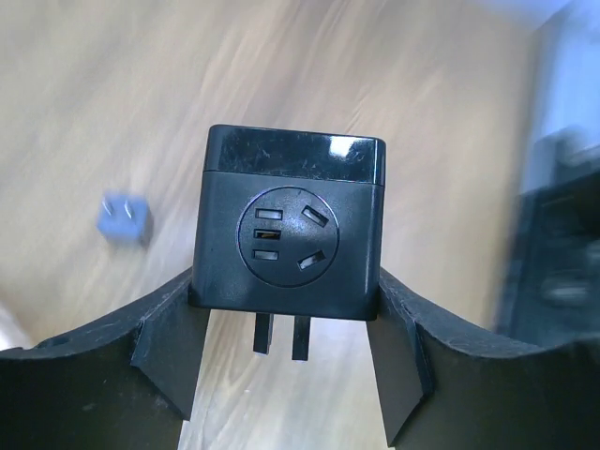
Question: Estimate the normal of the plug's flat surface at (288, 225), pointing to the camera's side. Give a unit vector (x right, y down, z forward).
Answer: x=0.00, y=-0.08, z=-1.00

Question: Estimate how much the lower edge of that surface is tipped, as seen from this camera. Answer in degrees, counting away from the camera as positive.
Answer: -5

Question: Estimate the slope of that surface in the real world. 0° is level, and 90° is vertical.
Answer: 20 deg.

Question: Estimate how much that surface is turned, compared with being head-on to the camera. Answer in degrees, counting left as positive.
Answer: 2

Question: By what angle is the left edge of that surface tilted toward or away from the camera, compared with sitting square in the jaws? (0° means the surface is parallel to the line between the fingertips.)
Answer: 1 deg toward.

